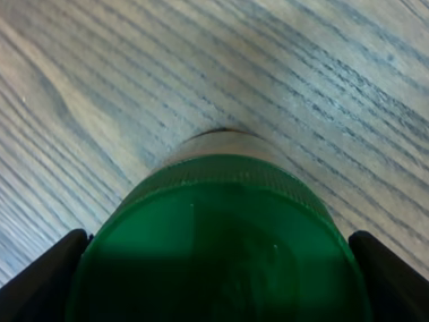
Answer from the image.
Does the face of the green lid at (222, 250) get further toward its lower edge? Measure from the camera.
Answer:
Yes
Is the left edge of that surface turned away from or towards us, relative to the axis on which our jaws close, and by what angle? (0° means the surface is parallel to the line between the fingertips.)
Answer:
2 degrees towards us
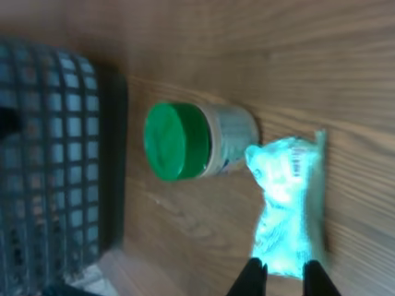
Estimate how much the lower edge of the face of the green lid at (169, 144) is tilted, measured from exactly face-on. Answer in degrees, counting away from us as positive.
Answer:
7
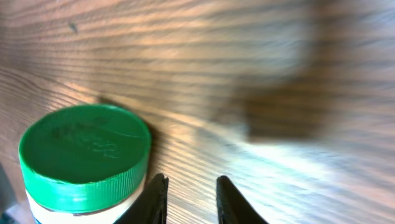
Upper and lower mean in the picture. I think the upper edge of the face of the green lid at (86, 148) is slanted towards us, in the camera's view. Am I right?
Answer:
No
